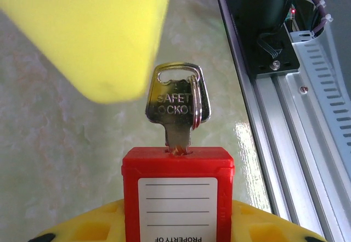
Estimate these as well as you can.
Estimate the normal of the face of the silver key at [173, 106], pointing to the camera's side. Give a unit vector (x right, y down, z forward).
(0.00, 0.06, -1.00)
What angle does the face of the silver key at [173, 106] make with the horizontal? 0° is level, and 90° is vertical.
28 degrees
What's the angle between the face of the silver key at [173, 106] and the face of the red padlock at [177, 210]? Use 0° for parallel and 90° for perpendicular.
1 degree
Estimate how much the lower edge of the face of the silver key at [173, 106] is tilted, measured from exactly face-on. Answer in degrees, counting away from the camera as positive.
0
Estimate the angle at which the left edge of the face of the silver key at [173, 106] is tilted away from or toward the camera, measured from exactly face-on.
1 degree away from the camera
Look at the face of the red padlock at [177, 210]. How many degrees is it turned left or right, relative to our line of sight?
2 degrees right
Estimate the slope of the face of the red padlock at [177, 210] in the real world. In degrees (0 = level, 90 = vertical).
28 degrees
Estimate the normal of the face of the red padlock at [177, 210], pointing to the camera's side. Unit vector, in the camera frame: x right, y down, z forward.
(0.01, 0.06, -1.00)
